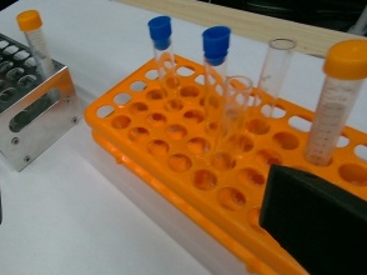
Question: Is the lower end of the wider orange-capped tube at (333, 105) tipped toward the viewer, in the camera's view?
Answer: No

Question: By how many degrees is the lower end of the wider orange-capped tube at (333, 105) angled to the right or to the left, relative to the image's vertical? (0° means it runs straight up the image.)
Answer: 15° left

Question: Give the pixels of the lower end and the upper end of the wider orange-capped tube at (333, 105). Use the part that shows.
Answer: (317, 165) and (351, 39)

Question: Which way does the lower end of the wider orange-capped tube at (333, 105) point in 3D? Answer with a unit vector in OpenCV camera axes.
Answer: x=0.17, y=0.67, z=0.72

